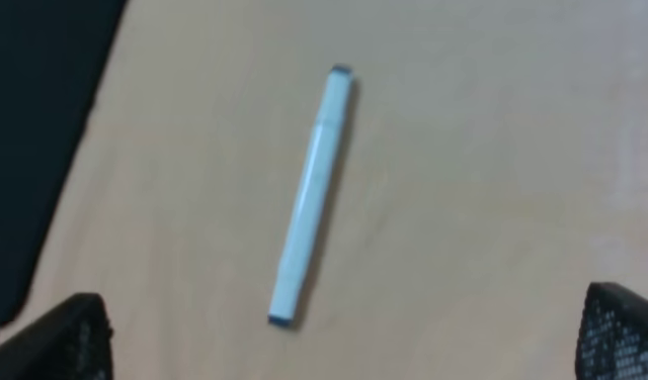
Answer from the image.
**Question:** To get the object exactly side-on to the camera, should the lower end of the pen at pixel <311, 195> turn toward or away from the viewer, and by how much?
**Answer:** turn it 6° away from the viewer

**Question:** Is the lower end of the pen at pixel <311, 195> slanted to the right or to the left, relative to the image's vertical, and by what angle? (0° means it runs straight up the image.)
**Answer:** 14° to the left

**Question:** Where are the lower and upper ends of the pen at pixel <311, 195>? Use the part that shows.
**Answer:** <278, 325> and <343, 66>

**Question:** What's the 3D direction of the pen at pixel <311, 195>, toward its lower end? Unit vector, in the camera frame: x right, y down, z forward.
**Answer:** [-0.24, 0.96, -0.11]

